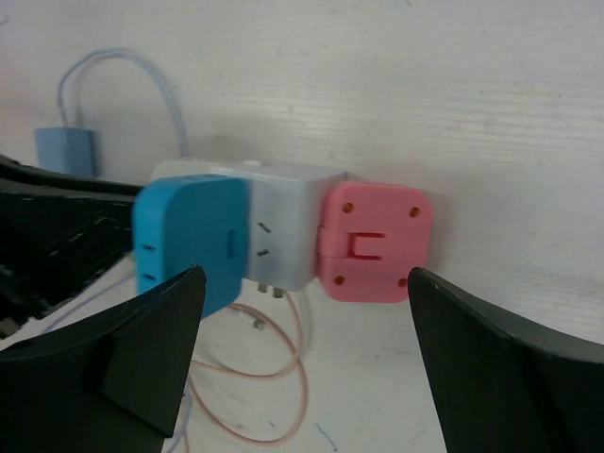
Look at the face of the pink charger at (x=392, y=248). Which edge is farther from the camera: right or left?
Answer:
The right edge
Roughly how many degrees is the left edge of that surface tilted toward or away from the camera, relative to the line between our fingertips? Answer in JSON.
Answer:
{"direction": "toward", "degrees": 7}
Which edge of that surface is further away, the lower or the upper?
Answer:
The lower edge
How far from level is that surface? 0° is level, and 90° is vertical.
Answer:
30 deg
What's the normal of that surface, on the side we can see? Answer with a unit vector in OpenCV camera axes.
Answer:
[0.10, 0.20, -0.97]
